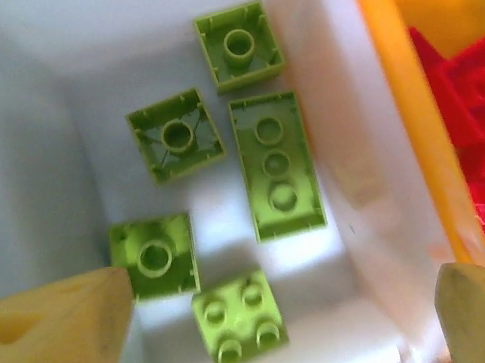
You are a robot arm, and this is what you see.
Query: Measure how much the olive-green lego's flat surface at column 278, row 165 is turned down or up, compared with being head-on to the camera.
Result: 0°
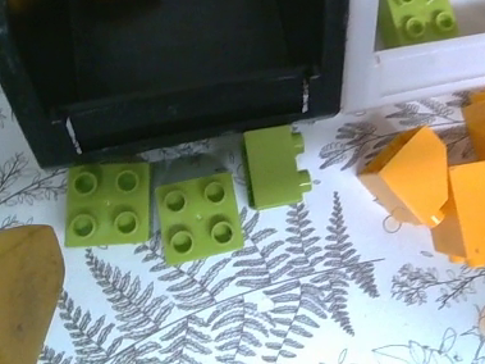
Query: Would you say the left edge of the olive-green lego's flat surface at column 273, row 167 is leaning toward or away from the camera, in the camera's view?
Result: Toward
